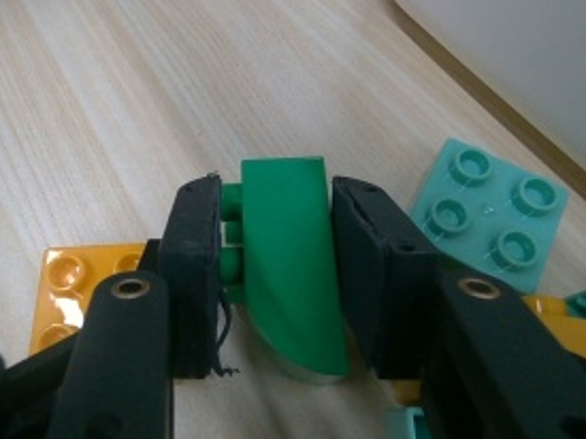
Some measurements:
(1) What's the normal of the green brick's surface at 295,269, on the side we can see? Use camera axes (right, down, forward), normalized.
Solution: x=0.04, y=-0.38, z=-0.92
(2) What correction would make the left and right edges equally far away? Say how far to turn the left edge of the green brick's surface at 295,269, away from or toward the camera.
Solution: turn it away from the camera by 2°
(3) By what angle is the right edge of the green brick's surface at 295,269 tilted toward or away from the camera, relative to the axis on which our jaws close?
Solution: toward by 5°
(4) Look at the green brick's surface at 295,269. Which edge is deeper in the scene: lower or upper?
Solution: upper
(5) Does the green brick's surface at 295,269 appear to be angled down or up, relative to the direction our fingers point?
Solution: up
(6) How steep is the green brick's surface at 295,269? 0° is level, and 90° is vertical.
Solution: 2°
